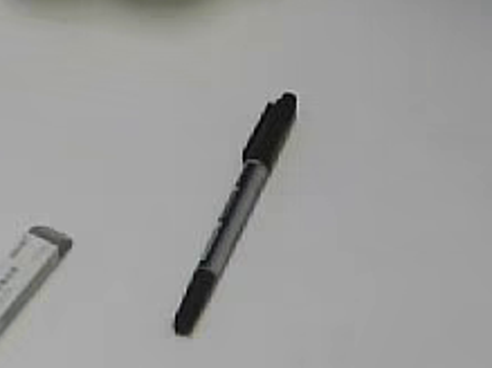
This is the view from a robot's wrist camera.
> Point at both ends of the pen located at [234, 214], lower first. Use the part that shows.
[180, 335] and [290, 92]
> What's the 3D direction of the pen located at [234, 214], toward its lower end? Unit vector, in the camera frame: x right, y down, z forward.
x=-0.31, y=0.69, z=-0.65
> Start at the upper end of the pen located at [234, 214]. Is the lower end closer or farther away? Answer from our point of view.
closer
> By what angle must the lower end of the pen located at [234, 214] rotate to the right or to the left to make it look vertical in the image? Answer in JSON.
{"turn": "right", "degrees": 24}
